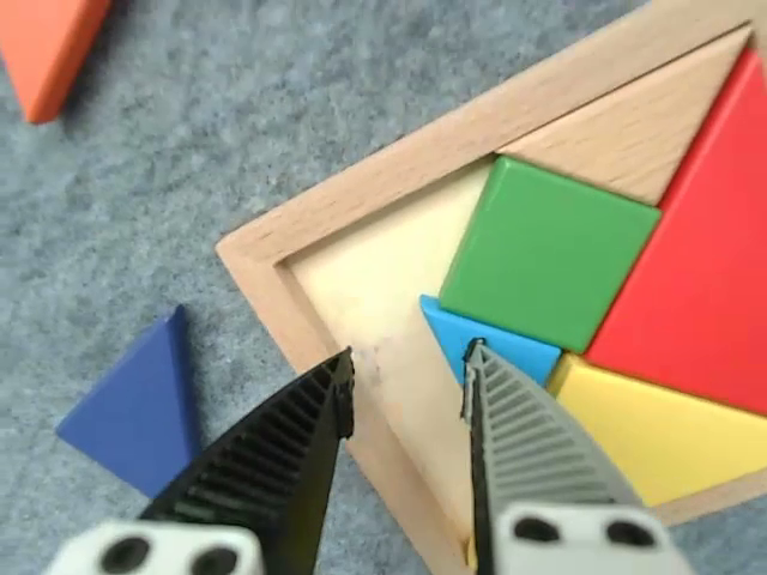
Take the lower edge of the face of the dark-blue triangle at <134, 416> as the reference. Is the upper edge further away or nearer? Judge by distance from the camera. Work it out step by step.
Normal (right, down, forward): (-0.03, 0.42, -0.91)
Result: nearer
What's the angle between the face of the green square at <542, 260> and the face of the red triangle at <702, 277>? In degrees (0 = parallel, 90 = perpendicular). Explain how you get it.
Normal (right, down, forward): (-0.06, 0.43, -0.90)
Other normal: (-0.05, 0.40, -0.91)
Result: 2°
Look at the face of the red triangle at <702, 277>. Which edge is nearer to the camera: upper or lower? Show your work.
Normal (right, down, forward): (-0.05, 0.40, -0.91)
Result: the upper edge
